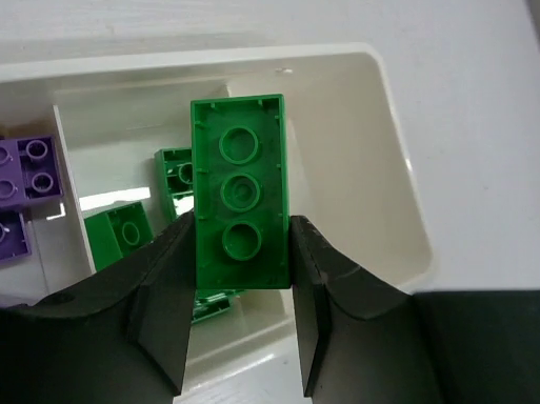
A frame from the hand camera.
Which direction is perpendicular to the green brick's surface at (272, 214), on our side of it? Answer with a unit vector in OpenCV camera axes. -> x=-0.09, y=-0.05, z=-0.99
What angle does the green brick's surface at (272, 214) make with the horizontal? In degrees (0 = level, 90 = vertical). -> 32°.
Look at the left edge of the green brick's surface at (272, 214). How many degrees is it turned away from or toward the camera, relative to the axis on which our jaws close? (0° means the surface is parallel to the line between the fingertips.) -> Away by 5°.
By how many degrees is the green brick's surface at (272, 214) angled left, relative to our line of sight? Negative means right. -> 5
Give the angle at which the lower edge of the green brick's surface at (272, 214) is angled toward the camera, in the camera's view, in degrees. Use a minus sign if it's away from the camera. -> 1
